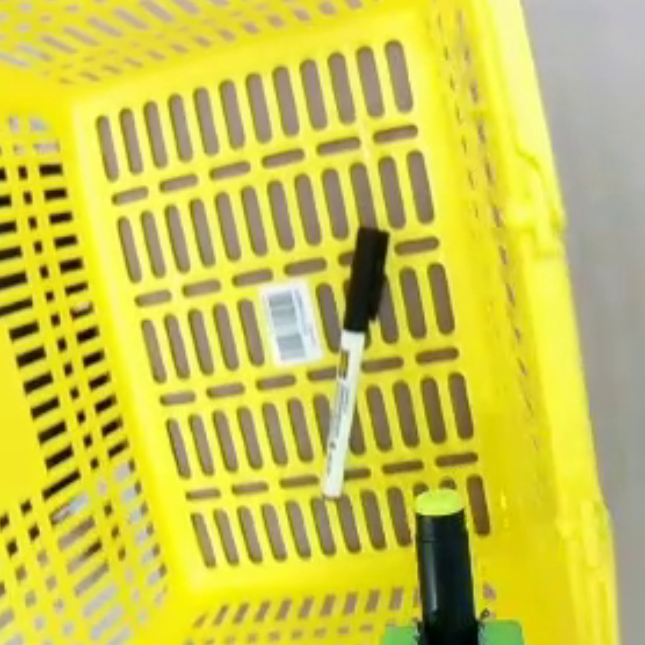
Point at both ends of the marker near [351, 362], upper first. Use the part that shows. [375, 228] and [328, 497]
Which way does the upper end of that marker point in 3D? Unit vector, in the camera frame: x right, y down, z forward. [0.15, -0.96, -0.24]
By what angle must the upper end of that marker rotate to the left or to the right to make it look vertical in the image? Turn it 10 degrees to the left
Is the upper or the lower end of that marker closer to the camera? The upper end
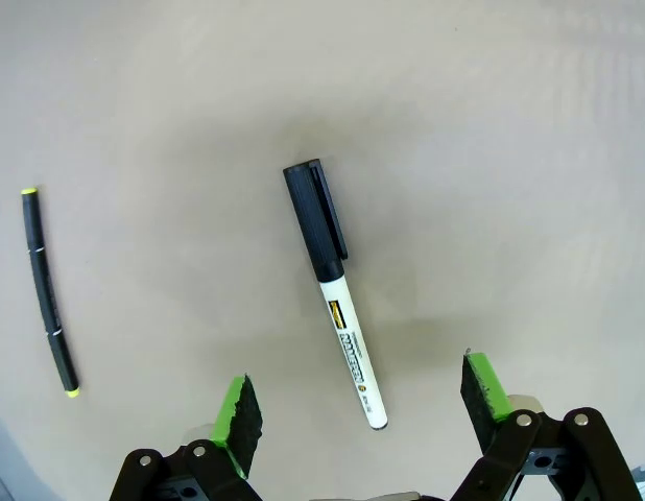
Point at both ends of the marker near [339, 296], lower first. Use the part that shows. [377, 429] and [300, 163]
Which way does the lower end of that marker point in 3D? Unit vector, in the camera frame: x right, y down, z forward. [0.27, 0.92, 0.28]
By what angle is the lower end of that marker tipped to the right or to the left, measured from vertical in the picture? 16 degrees to the right
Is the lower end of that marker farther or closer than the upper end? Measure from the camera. Farther
